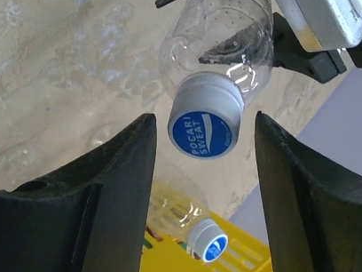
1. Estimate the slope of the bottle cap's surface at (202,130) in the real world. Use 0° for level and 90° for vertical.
54 degrees.
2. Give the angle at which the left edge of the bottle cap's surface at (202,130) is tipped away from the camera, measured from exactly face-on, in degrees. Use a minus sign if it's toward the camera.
16
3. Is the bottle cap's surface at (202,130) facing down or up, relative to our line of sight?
Down.
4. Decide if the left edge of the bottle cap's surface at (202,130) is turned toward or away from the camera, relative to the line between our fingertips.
Away.
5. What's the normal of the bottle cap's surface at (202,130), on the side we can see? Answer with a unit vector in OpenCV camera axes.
[-0.27, 0.62, -0.73]
